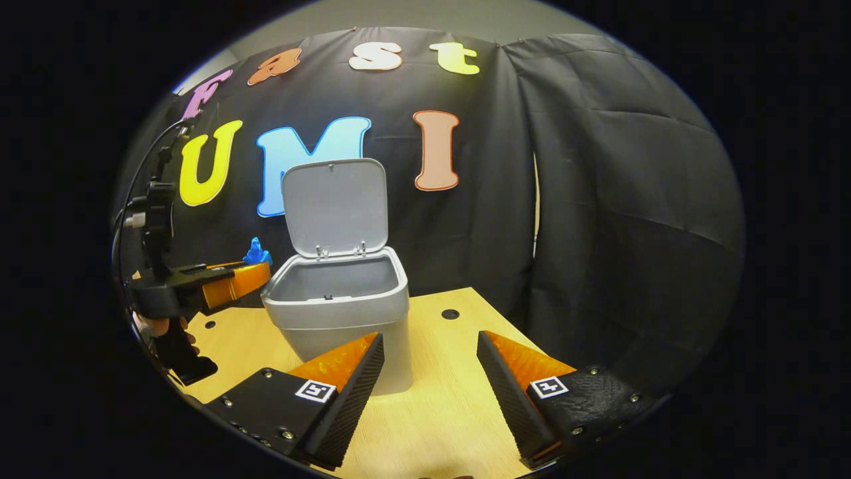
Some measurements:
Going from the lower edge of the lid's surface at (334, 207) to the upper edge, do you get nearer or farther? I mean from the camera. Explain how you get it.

Normal (right, down, forward): [0.27, 0.37, -0.89]
Result: nearer

